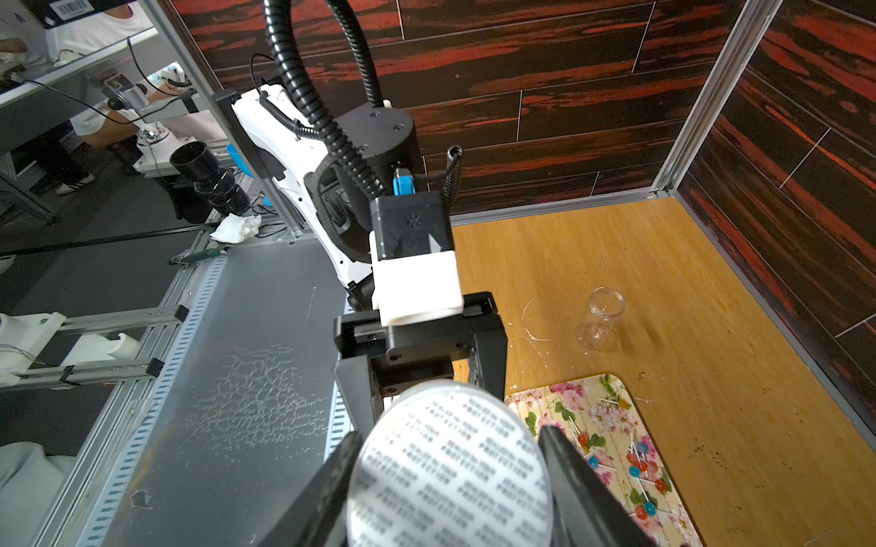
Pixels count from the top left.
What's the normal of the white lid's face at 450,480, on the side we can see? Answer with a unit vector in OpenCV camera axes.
(0.01, -0.38, -0.93)
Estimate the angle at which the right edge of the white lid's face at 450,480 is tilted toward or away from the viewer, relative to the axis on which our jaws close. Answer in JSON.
{"direction": "away", "degrees": 2}
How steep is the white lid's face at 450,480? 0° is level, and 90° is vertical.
17 deg
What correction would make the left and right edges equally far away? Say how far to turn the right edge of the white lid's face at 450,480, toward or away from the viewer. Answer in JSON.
{"turn": "toward", "degrees": 3}
